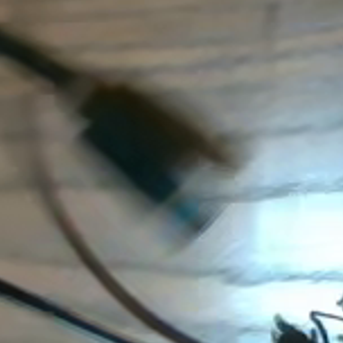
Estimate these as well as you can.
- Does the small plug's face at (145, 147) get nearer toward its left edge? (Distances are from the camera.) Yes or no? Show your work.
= Normal (right, down, forward): [-0.37, 0.39, -0.84]
Result: no
